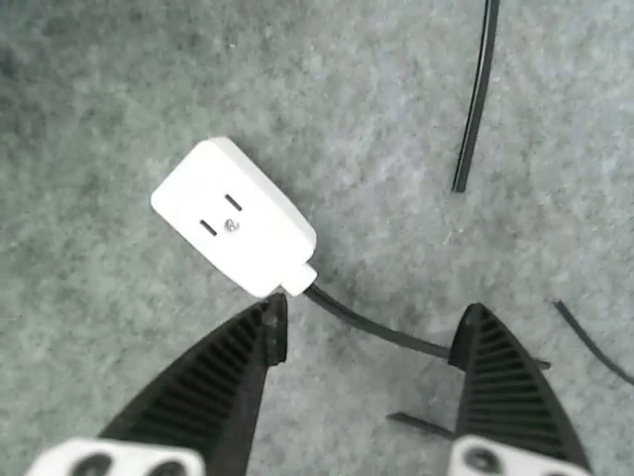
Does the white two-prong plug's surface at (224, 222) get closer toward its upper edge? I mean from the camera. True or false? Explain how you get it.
Normal (right, down, forward): x=0.10, y=0.24, z=-0.97
Result: True.
